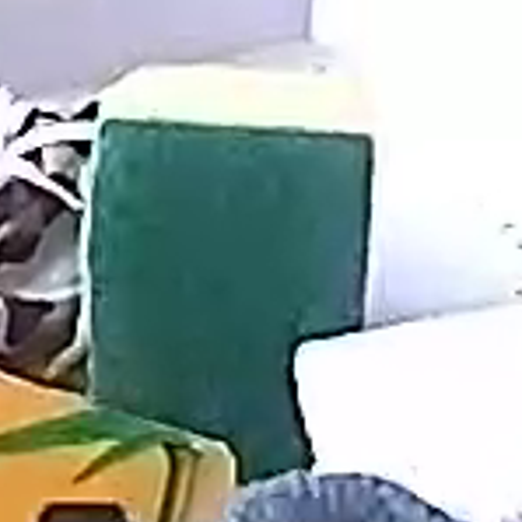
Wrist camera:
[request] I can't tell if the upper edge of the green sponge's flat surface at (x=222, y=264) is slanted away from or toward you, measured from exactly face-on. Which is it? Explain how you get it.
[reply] Normal (right, down, forward): x=-0.11, y=0.32, z=-0.94
Result: toward
